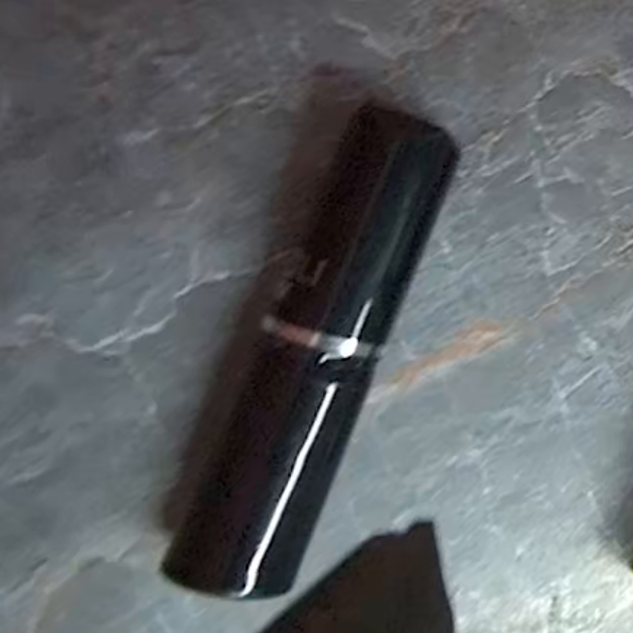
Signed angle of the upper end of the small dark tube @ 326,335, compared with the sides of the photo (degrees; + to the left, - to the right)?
-22

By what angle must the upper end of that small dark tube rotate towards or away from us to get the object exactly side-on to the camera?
Turn it 6 degrees away from us

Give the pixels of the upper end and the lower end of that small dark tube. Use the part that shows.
416,117 and 219,595

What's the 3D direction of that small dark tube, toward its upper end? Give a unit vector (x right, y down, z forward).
(0.32, -0.94, -0.09)

